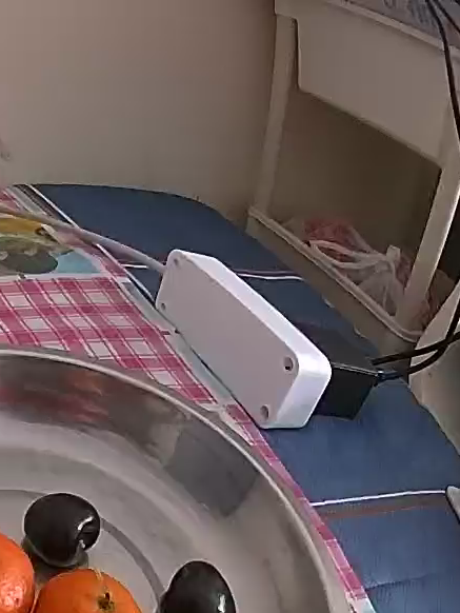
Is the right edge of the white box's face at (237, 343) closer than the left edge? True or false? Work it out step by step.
Normal (right, down, forward): [-0.71, -0.07, -0.70]
Result: true
